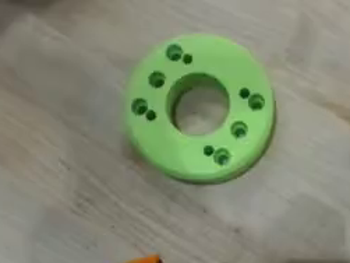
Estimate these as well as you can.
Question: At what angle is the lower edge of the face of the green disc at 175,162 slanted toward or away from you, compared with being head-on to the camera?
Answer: 13° toward

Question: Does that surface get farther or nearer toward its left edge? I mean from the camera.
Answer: Farther

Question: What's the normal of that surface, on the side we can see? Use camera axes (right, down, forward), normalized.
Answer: [-0.18, -0.27, -0.95]

